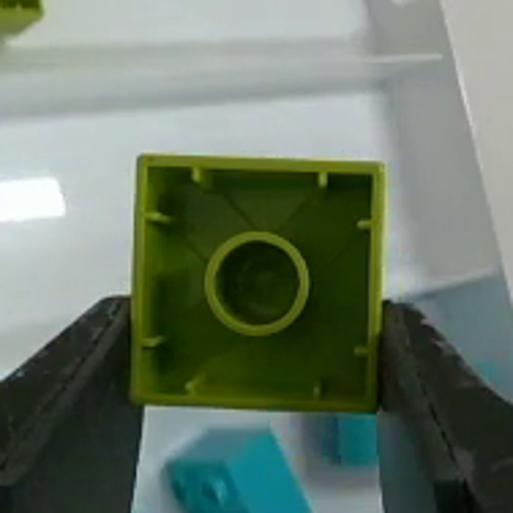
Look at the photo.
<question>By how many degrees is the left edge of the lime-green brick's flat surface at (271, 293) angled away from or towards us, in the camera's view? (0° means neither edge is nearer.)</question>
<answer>Away by 7°.</answer>
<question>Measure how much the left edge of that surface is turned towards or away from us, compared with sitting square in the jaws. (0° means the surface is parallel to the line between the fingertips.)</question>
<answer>Away by 5°.</answer>
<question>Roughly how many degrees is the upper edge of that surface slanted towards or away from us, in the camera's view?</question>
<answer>Away by 1°.</answer>
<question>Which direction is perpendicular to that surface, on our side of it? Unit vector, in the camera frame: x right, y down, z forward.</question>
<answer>[-0.14, -0.05, -0.99]</answer>
